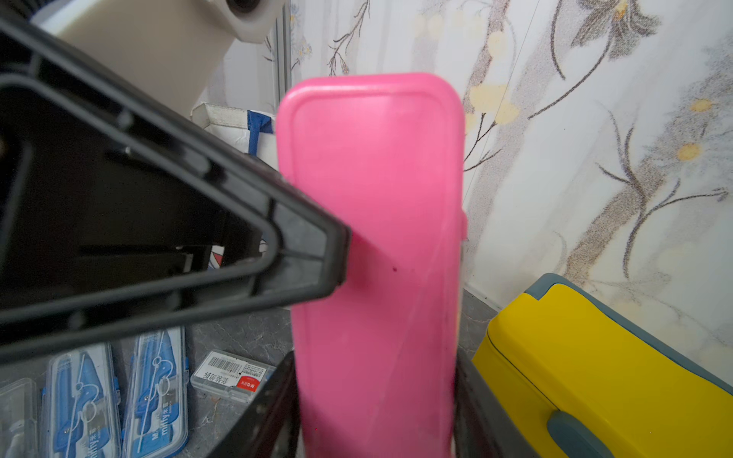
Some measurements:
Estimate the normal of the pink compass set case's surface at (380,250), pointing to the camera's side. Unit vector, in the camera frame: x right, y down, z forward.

x=-0.08, y=0.21, z=-0.97

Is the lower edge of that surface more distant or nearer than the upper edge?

More distant.

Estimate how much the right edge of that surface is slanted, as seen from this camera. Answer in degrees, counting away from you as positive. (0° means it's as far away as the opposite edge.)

-2

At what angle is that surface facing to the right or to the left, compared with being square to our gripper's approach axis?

To the left by 3 deg.

